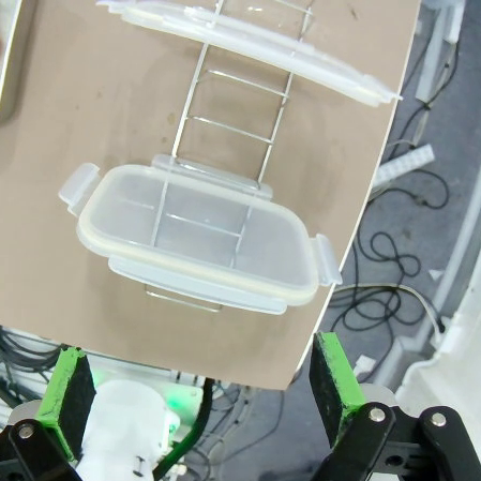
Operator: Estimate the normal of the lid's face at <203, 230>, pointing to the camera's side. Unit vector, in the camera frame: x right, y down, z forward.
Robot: (0.32, -0.82, -0.48)
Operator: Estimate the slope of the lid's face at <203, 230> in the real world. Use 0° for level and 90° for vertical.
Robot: 75°
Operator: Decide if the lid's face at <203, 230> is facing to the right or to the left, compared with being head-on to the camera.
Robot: to the right
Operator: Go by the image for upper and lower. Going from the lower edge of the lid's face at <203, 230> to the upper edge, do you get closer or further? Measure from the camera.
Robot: further
